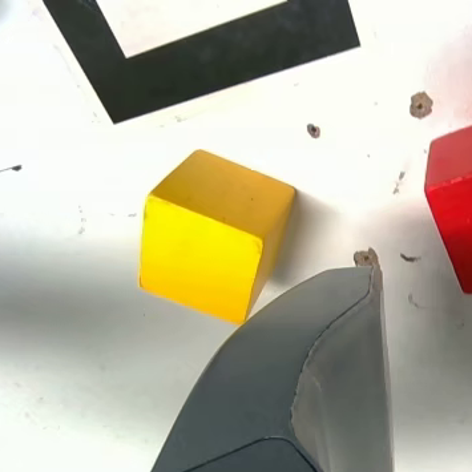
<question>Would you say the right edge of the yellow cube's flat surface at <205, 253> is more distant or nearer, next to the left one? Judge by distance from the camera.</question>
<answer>nearer</answer>
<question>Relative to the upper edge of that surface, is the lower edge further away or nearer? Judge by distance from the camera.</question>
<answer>further away</answer>
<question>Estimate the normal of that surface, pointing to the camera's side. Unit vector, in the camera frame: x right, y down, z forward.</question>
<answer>[-0.35, 0.47, -0.81]</answer>
